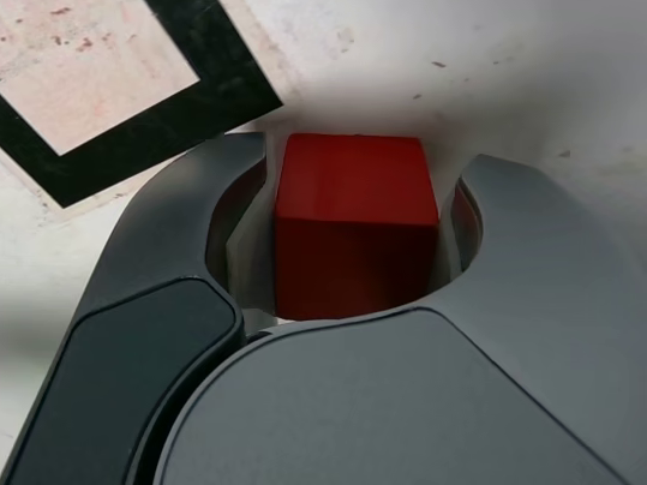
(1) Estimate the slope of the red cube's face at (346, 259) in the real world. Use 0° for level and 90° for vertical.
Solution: 9°.
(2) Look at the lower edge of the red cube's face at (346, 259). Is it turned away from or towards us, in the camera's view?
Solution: Away.
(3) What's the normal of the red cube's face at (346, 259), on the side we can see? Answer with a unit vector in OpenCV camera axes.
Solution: (-0.04, 0.57, -0.82)
